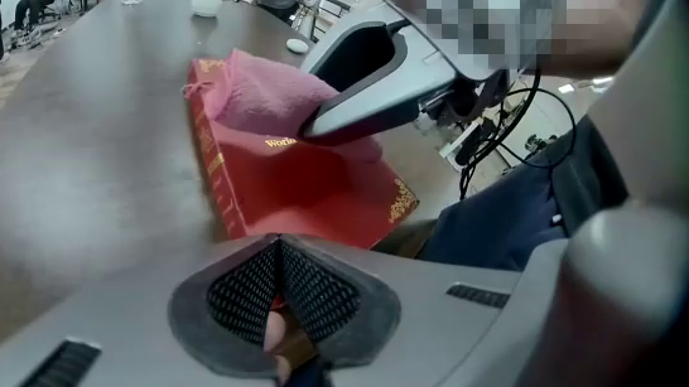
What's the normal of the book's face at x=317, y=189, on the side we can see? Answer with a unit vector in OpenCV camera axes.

(0.49, -0.51, -0.71)

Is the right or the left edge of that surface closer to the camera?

left

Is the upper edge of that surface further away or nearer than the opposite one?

further away

